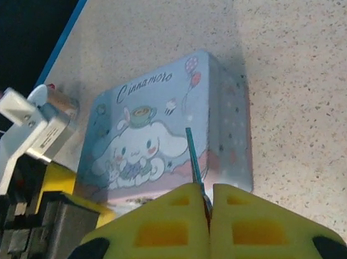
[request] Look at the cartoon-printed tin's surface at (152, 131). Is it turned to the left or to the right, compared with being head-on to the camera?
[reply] left
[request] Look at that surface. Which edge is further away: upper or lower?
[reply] upper
